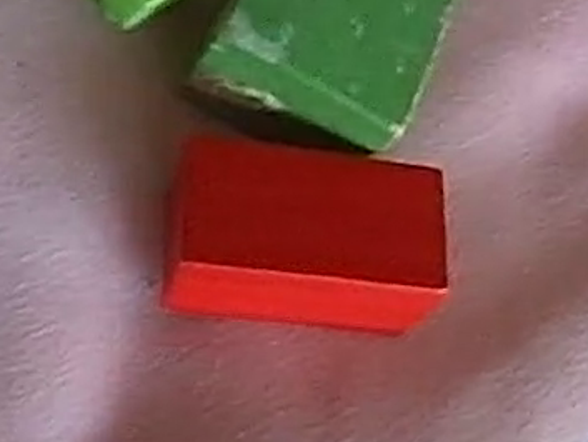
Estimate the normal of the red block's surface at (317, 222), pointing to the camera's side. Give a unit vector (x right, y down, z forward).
x=0.23, y=-0.38, z=-0.90
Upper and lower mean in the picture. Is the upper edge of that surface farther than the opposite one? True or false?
true
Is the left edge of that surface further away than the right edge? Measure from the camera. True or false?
false
